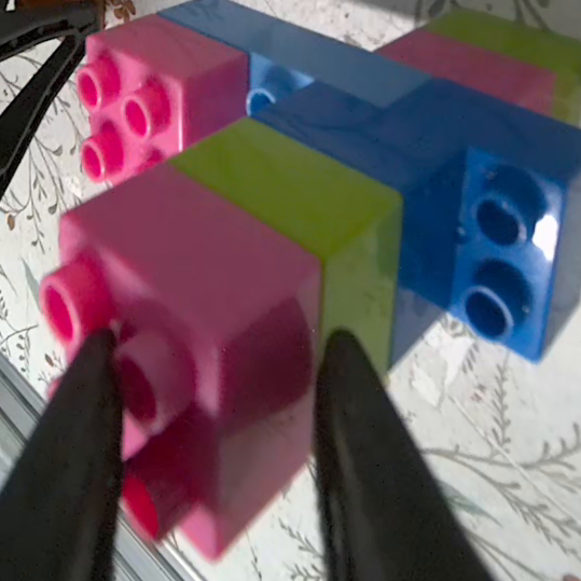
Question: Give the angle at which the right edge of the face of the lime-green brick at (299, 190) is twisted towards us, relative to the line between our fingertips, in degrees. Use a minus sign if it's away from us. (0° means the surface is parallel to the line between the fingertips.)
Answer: -1

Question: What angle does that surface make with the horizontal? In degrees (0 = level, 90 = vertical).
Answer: 89°

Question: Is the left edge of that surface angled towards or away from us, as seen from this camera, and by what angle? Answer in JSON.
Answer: {"direction": "towards", "degrees": 6}

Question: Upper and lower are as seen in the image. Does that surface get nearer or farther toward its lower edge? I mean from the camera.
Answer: nearer

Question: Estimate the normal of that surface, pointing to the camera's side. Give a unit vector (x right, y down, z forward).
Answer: x=0.06, y=-0.76, z=-0.64

